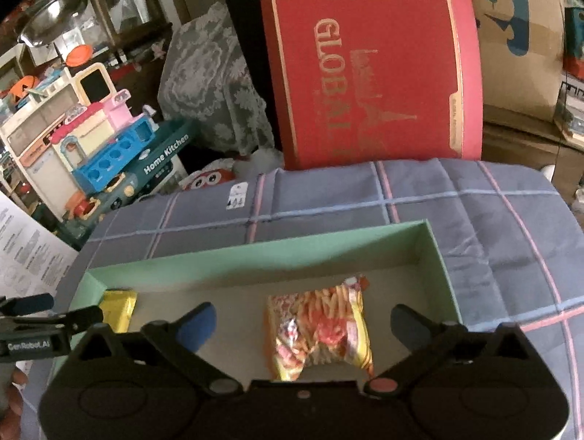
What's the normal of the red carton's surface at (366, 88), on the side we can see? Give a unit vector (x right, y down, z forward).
x=-0.35, y=0.47, z=-0.81
